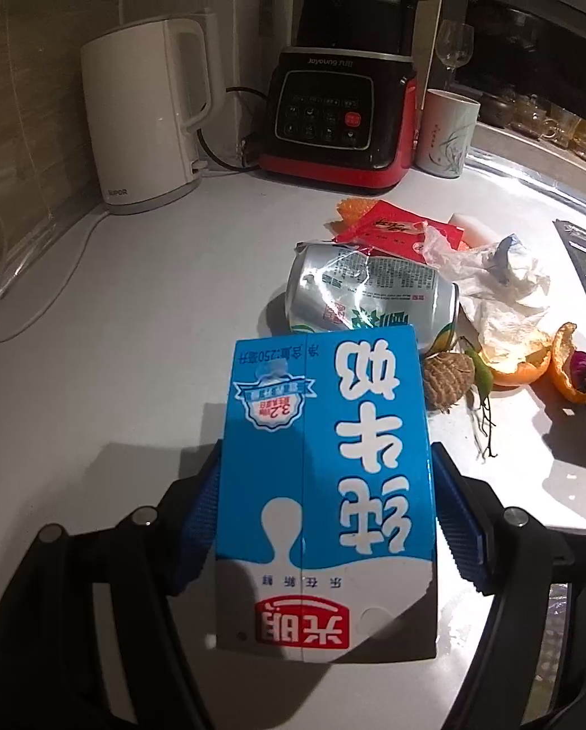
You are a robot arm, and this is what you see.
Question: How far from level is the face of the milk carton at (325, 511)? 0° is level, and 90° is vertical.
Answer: 15°.

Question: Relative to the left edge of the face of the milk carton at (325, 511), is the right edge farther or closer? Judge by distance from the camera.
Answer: Closer.

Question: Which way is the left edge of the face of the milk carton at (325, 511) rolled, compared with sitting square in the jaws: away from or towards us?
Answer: Away.

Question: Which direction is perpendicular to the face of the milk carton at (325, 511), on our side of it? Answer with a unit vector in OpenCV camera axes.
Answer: x=-0.26, y=-0.48, z=-0.84

